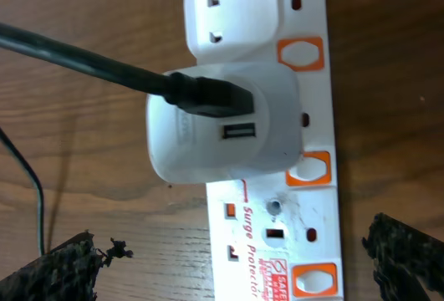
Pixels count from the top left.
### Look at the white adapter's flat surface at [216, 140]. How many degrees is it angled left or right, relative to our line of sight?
23° left

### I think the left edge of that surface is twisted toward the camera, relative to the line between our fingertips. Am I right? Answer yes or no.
no

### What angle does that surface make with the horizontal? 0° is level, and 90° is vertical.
3°

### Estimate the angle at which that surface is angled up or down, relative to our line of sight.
3° down

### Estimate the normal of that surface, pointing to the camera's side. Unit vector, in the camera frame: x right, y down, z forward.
x=-0.37, y=0.08, z=-0.93

